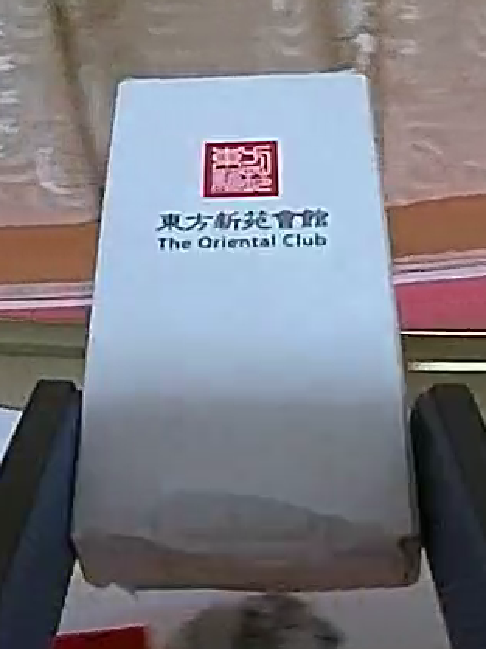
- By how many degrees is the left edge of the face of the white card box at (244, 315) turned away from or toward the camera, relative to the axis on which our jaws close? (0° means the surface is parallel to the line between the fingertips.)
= 5° away from the camera.
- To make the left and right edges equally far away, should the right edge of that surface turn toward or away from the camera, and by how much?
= Turn it 6° away from the camera.
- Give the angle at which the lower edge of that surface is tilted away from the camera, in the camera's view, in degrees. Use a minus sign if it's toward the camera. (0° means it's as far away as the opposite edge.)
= -30
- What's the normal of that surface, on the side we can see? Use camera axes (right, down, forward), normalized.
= [-0.09, -0.50, -0.86]
